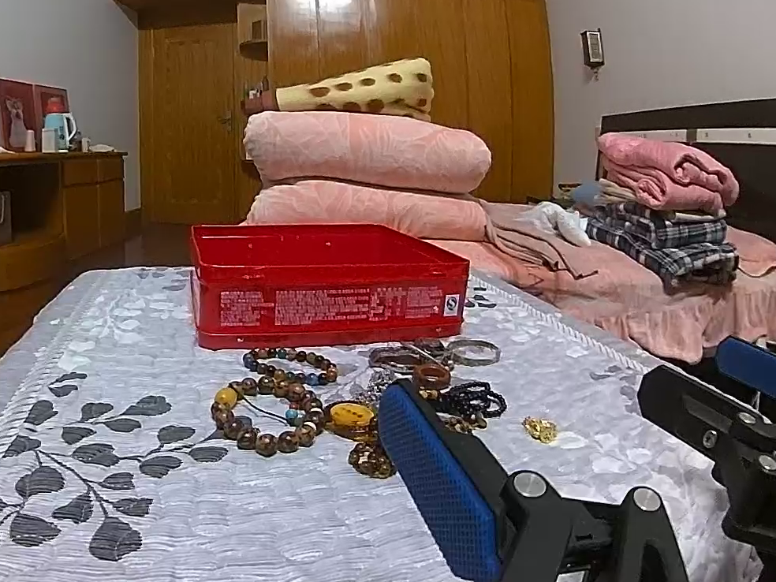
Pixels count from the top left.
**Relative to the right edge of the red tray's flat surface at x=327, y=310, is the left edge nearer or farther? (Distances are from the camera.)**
nearer

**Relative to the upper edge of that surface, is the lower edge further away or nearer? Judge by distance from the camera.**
further away

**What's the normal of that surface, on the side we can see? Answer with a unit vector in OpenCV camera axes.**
(0.41, 0.25, -0.88)

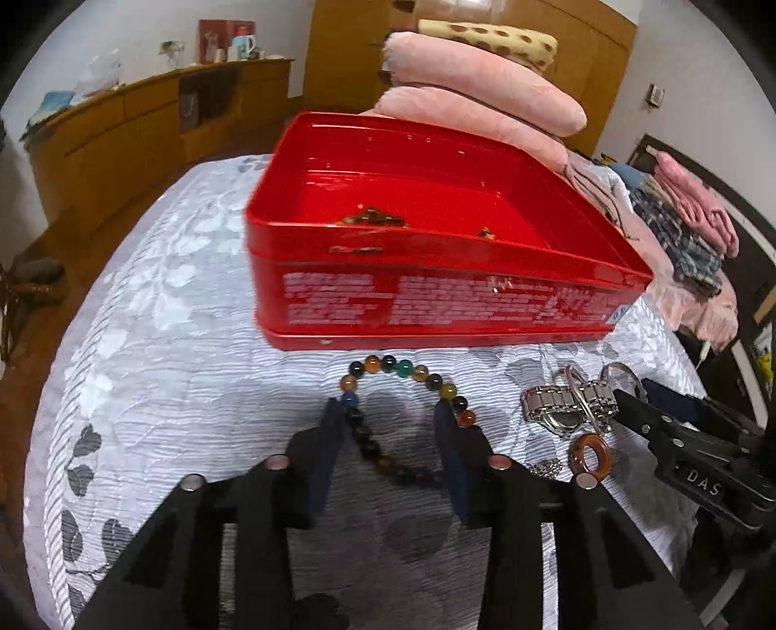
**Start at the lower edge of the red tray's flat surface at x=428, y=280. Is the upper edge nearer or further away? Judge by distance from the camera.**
nearer

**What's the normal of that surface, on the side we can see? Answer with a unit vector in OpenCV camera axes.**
(0.15, 0.74, -0.65)

